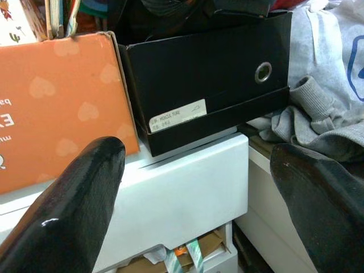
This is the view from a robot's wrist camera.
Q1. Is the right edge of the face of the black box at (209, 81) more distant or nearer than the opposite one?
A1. More distant

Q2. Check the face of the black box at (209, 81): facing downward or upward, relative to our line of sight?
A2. Down

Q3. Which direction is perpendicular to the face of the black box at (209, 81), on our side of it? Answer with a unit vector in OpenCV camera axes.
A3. [0.39, 0.43, -0.82]

